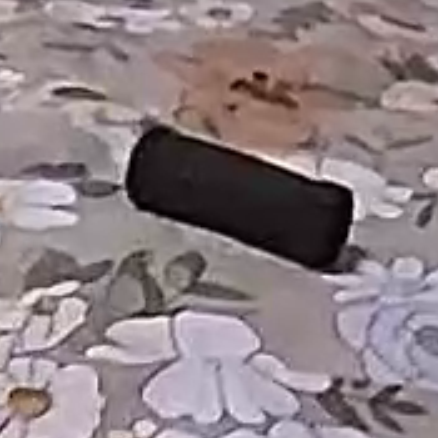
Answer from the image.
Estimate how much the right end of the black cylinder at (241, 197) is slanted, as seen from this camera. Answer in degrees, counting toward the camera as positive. 16
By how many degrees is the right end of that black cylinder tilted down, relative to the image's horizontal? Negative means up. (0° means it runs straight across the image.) 20
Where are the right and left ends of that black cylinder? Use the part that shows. (355, 241) and (125, 157)
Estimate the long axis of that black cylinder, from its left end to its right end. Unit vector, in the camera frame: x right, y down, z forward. x=0.90, y=0.33, z=-0.28
